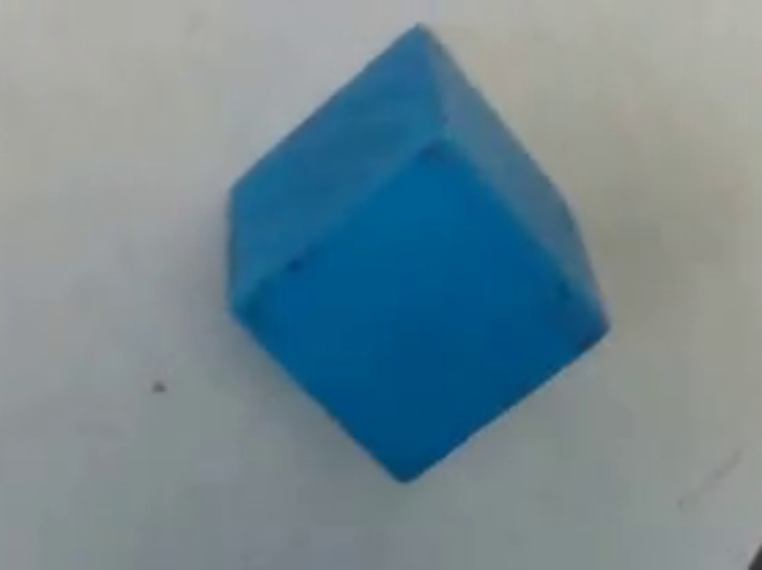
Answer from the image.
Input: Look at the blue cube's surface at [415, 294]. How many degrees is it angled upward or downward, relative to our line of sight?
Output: downward by 27°
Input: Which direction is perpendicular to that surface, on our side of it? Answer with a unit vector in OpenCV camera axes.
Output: (0.07, 0.45, -0.89)
